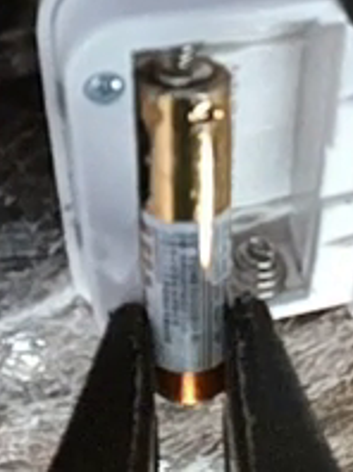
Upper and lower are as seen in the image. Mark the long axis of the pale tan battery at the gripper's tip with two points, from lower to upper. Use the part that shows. x=191, y=404 and x=181, y=48
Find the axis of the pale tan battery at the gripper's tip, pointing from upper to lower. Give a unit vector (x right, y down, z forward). (0.03, 0.85, 0.53)
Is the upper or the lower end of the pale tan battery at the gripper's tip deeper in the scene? Lower.
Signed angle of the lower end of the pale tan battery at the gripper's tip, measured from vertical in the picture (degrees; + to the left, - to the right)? -2
